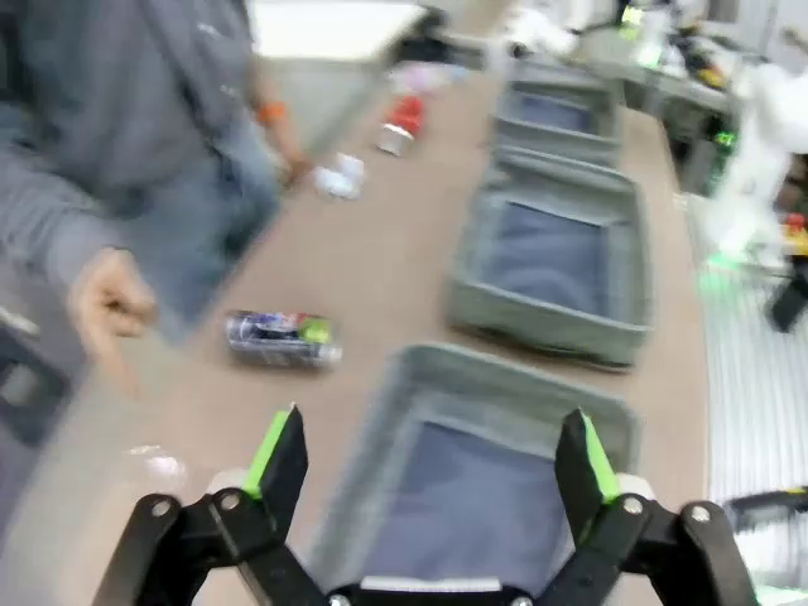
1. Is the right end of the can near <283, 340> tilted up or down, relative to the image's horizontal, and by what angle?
6 degrees down
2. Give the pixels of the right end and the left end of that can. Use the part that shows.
<342, 346> and <224, 333>
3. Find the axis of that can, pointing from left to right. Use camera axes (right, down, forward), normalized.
(0.99, 0.09, -0.07)
